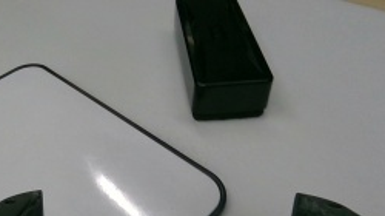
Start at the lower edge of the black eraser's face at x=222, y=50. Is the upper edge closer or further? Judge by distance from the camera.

further

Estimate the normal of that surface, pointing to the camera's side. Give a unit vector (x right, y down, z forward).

[0.04, -0.75, -0.66]

